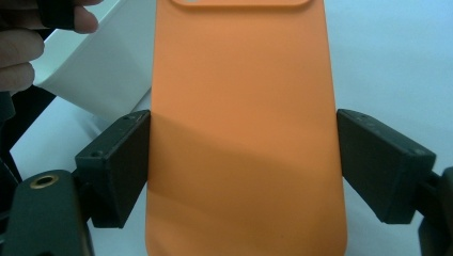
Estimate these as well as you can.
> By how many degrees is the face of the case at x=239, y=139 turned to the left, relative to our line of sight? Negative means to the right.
-3
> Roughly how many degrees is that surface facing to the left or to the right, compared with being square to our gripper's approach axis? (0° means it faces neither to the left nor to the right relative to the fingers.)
0°
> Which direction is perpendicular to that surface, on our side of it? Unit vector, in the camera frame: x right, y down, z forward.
[0.00, -0.12, -0.99]
